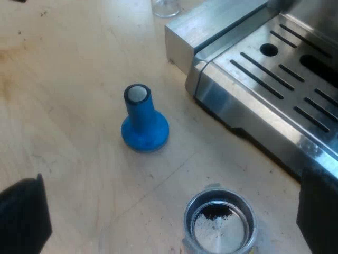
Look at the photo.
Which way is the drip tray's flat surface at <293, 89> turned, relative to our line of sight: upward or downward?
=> Upward.
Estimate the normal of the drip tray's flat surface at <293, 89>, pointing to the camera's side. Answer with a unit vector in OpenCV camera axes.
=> x=-0.03, y=-0.55, z=-0.83
